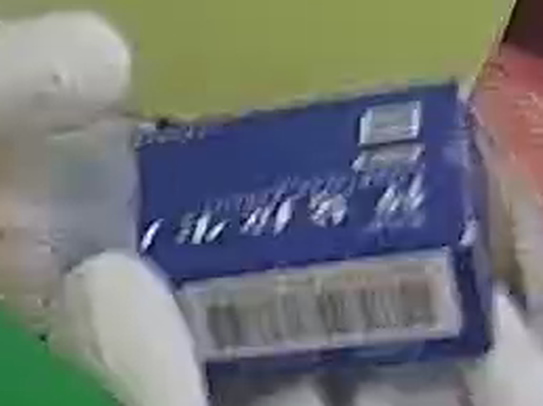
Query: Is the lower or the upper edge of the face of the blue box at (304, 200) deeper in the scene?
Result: the upper edge
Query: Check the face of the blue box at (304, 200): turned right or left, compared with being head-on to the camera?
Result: left
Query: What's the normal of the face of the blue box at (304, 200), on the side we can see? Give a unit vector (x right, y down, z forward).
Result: [-0.22, -0.86, -0.46]
